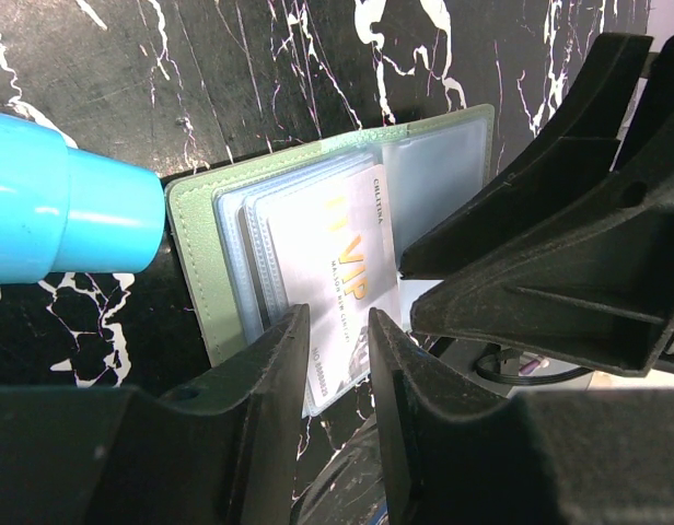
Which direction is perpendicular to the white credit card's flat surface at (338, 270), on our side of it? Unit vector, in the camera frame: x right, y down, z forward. (0.68, 0.24, -0.69)
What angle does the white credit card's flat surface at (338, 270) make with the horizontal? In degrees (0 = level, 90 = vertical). 3°
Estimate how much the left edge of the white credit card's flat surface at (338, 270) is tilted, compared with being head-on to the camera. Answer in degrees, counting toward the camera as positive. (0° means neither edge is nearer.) 45
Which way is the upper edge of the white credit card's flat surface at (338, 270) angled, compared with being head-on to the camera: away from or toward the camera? Toward
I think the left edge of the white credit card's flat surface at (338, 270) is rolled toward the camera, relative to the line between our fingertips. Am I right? Yes
